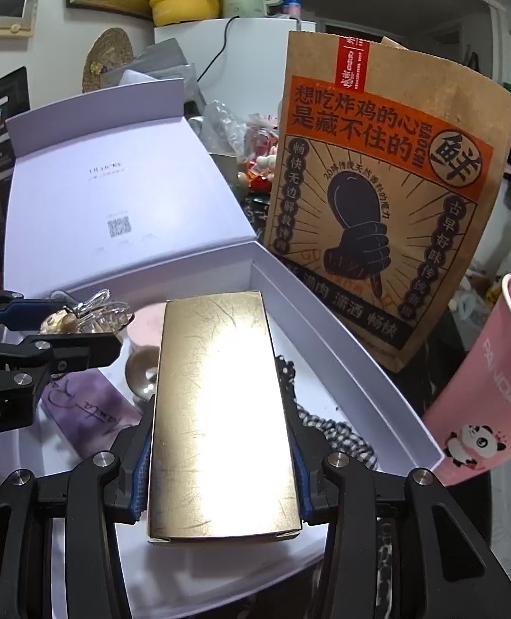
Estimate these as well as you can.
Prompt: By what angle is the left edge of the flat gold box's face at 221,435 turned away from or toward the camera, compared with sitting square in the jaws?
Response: 7° away.

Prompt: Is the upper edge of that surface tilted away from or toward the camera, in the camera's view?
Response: Away.

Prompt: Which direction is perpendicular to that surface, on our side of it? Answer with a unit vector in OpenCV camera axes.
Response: x=-0.03, y=-0.70, z=-0.71

